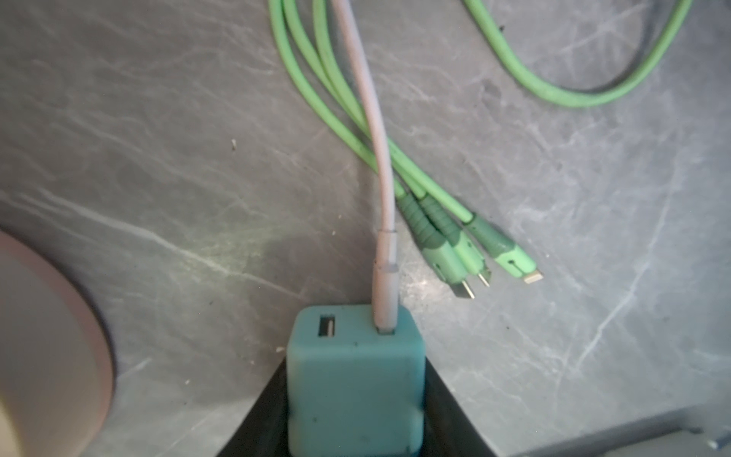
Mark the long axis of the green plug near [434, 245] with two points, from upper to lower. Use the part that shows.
[401, 195] and [470, 300]
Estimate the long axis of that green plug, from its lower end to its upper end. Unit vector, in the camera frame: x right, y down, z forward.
[-0.59, -0.80, -0.11]
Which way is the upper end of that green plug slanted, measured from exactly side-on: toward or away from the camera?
Toward
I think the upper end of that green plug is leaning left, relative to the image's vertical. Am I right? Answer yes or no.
Yes
